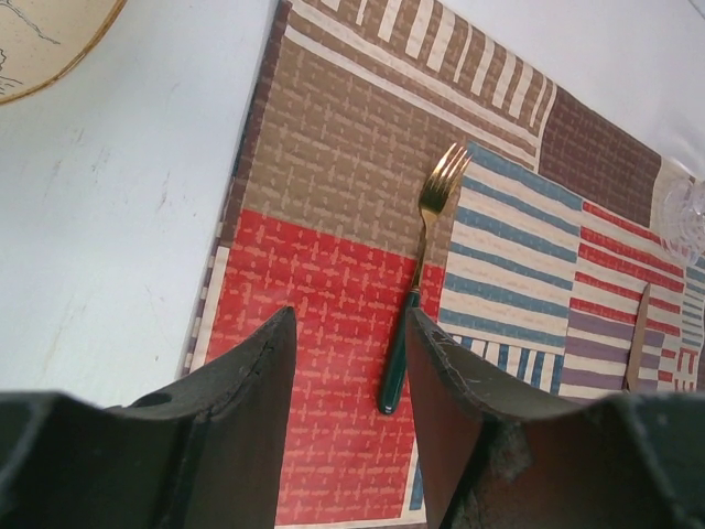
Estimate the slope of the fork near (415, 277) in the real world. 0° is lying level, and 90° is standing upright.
2°
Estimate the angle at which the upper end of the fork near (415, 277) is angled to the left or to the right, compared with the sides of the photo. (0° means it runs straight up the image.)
right by 14°
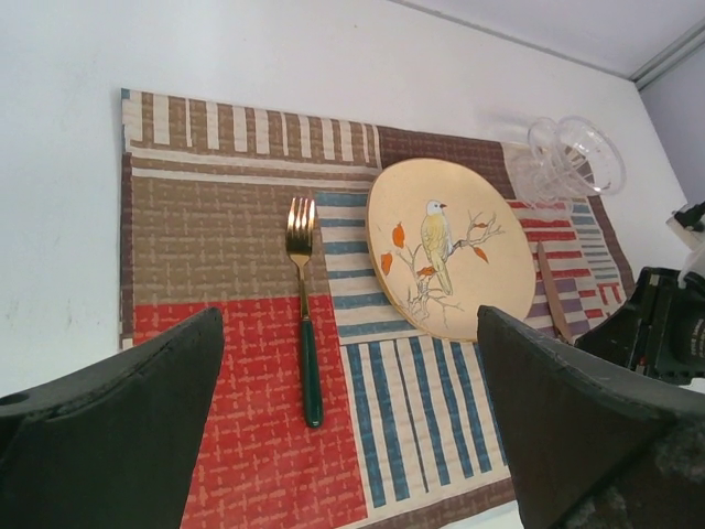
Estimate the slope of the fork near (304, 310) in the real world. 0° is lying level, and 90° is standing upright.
2°
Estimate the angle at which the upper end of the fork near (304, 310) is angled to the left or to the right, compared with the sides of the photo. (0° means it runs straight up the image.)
left by 5°
